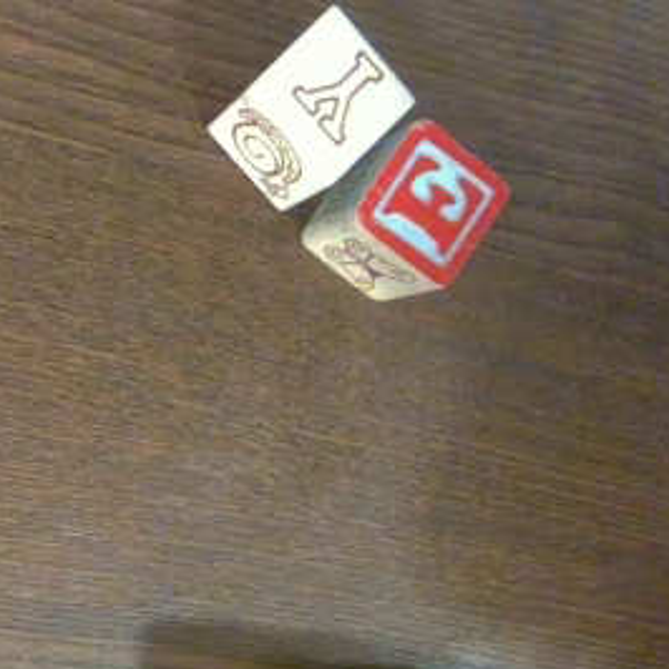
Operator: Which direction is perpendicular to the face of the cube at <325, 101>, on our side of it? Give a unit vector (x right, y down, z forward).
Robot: [0.42, -0.05, -0.90]
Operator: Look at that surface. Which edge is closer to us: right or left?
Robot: Left
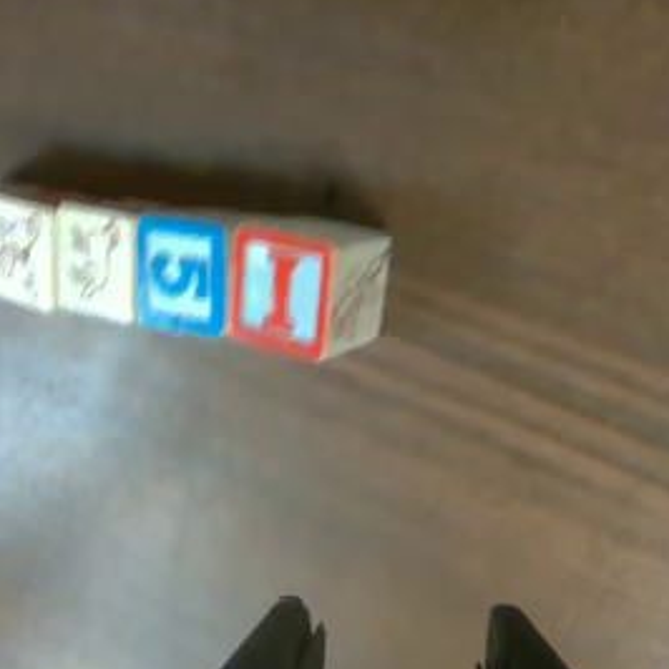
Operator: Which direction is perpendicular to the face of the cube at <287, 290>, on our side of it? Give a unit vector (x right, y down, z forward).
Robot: [-0.51, 0.17, -0.84]
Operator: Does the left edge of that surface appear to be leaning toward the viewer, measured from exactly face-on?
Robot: No
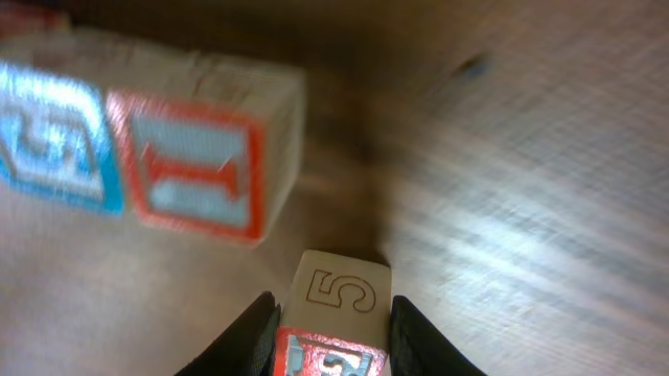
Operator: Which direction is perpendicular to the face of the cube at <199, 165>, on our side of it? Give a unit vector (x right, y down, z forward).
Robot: [-0.16, 0.52, -0.84]
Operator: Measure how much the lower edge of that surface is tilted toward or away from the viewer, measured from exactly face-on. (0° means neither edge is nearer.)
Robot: Away by 32 degrees
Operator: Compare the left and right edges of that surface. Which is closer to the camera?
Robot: Right
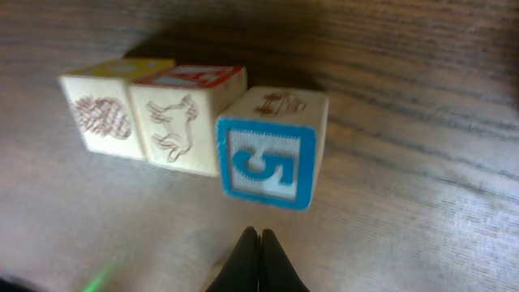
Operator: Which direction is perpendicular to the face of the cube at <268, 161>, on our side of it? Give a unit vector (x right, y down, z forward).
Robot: [-0.32, 0.47, -0.82]
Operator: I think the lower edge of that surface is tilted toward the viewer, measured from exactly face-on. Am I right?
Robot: No
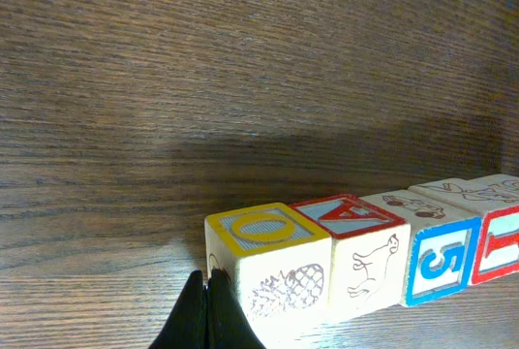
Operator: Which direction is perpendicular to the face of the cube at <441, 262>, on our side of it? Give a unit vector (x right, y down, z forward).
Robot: [0.45, 0.22, -0.87]
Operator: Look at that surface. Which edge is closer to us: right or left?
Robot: Left
